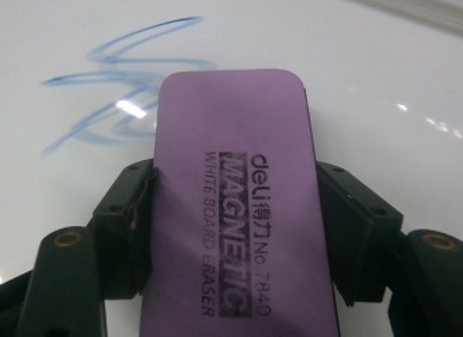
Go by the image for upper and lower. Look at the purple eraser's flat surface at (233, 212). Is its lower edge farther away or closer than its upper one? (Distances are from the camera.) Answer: Closer
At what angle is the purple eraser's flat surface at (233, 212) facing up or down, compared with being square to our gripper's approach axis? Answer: Up by 39°
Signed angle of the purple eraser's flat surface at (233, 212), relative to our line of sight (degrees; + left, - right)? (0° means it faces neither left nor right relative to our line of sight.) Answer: -2
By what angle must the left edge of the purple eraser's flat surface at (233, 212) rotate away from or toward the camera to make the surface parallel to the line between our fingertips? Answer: Turn it toward the camera by 4°
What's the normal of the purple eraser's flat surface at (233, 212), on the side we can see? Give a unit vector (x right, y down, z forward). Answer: (0.02, -0.36, -0.93)
